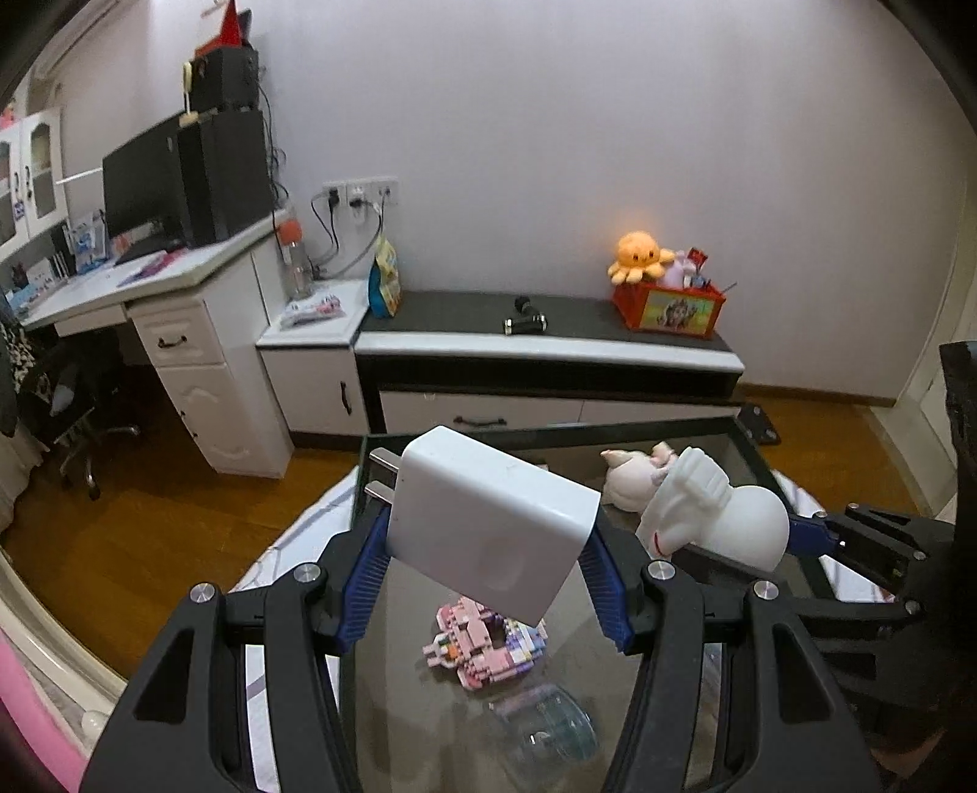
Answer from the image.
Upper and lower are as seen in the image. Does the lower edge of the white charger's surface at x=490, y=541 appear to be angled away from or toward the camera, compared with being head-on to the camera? Away from the camera.
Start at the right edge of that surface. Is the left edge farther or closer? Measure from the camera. Farther.
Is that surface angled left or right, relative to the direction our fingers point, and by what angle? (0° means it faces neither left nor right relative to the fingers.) 22° left.
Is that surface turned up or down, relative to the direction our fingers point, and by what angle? 3° down.
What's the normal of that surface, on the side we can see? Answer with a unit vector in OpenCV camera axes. (-0.34, 0.28, -0.90)
